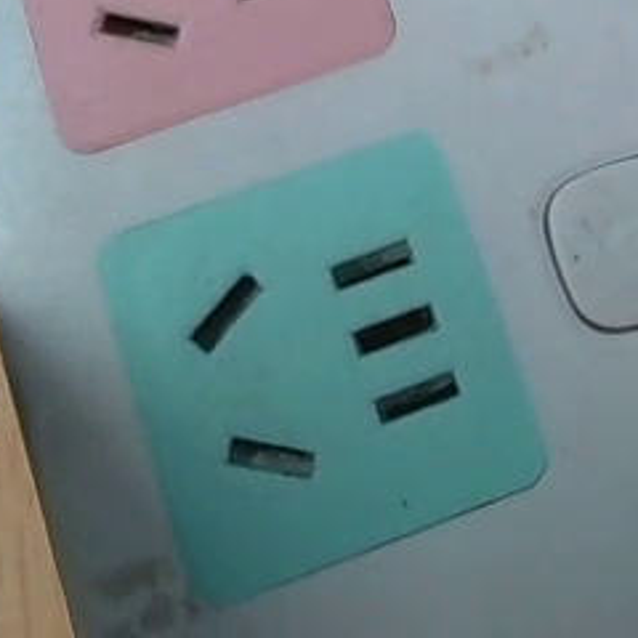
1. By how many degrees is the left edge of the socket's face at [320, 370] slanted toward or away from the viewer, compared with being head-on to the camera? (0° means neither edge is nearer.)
3 deg away
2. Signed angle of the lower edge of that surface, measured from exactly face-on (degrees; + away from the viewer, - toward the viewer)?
6
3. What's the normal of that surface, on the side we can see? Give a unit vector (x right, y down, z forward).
(-0.06, 0.06, -1.00)
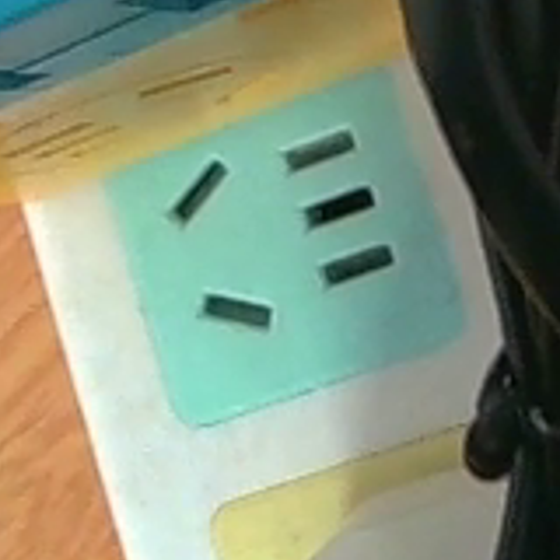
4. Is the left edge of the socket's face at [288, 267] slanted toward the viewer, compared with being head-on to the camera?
no
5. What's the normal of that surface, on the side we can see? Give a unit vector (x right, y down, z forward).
(-0.30, 0.09, -0.95)
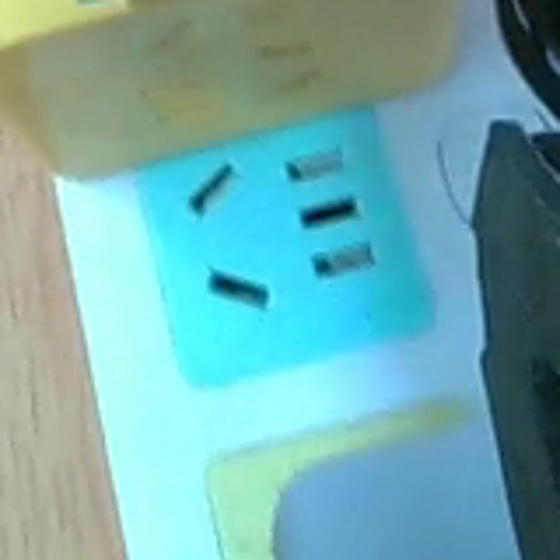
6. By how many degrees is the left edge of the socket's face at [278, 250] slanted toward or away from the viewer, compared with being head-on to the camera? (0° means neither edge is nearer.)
4 deg away
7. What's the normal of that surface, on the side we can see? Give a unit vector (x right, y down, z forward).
(-0.06, -0.11, -0.99)
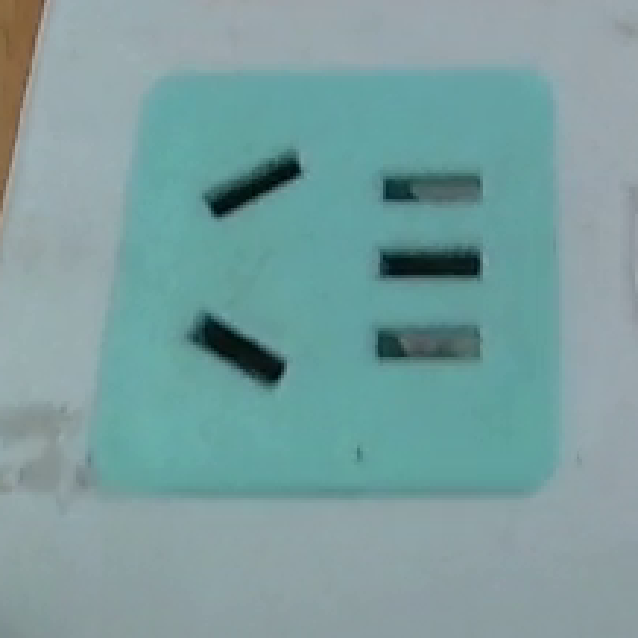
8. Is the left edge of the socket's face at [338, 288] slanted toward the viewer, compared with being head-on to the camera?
no
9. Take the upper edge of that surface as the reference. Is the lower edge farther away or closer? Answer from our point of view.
closer
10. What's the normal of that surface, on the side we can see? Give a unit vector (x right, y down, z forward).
(-0.18, -0.28, -0.94)
